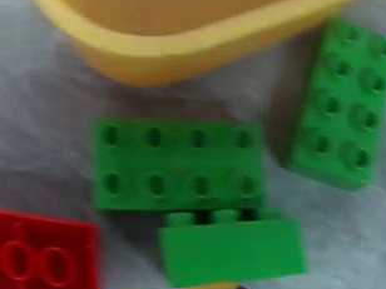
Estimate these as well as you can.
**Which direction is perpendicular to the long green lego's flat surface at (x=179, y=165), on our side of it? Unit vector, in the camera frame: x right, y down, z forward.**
[0.06, -0.19, -0.98]

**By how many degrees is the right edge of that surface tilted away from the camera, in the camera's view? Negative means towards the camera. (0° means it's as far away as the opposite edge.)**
2

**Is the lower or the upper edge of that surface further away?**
upper

